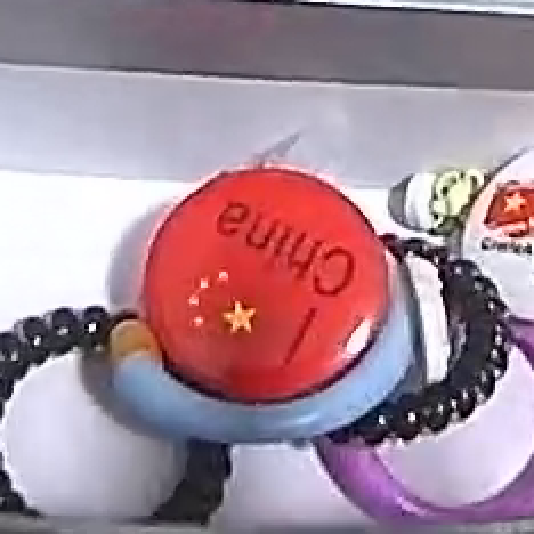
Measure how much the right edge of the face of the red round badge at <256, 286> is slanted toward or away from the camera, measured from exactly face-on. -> toward by 6°
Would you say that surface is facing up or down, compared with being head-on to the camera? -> up
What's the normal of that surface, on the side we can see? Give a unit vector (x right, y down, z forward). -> [-0.09, -0.27, -0.96]
